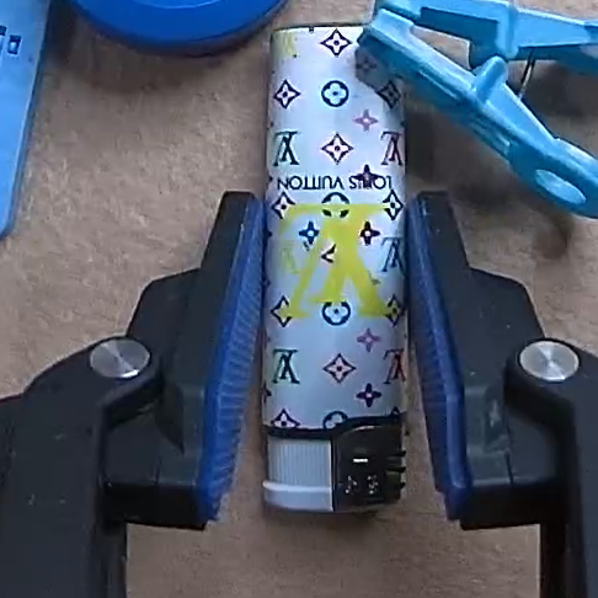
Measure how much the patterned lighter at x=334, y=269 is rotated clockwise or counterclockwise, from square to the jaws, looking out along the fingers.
Clockwise by 1 degree.

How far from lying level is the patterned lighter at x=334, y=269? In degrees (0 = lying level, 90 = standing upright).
2 degrees.

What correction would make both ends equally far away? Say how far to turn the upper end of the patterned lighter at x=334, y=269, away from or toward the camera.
Turn it away from the camera by 2 degrees.

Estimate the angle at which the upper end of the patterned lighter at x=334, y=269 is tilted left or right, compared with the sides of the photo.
Right by 1 degree.

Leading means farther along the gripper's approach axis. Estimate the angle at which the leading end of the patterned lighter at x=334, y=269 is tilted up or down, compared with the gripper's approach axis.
Up by 58 degrees.

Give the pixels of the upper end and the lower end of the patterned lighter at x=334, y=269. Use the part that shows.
x=337, y=26 and x=331, y=510

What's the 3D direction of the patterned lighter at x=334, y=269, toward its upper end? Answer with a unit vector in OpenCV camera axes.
(0.02, -1.00, -0.07)

